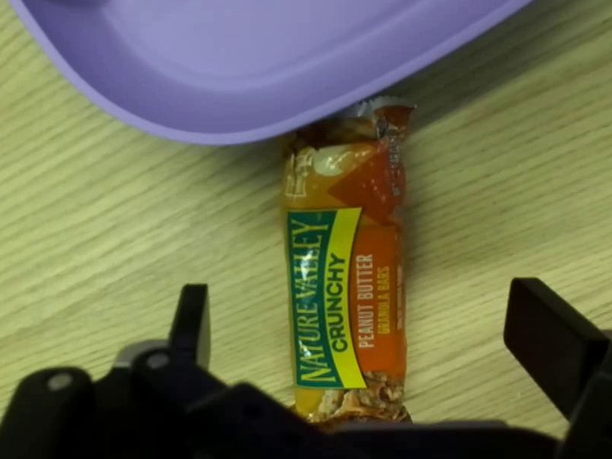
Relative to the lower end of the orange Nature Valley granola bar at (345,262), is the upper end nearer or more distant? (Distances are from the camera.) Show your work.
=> Ends: upper (340,99); lower (351,427)
Axis, lower to upper (right, down, forward): x=-0.05, y=-0.97, z=-0.23
Result: nearer
